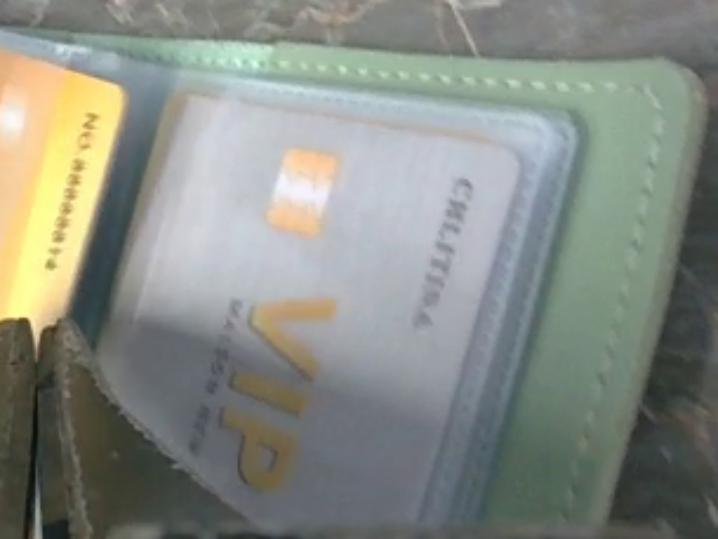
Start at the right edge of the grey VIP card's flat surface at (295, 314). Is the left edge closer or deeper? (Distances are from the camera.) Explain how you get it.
Normal (right, down, forward): (-0.46, -0.15, -0.88)
Result: Deeper.
